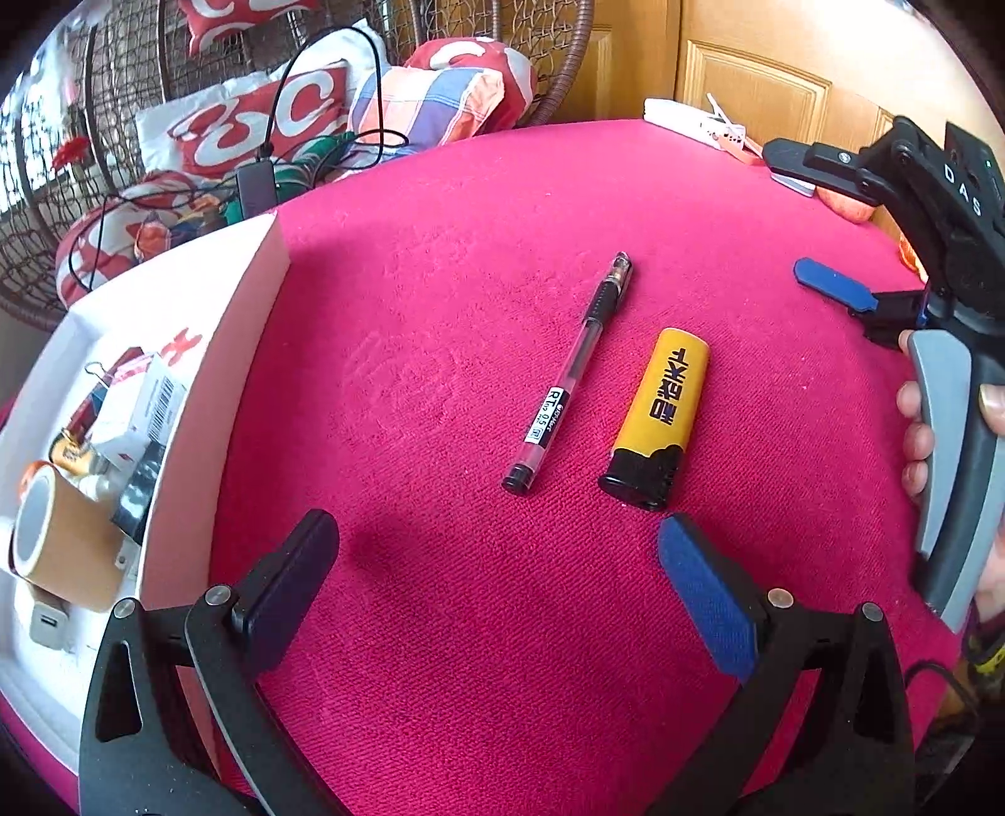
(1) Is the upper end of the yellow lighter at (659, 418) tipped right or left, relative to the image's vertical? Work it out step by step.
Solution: Ends: upper (687, 332); lower (626, 503)
Result: right
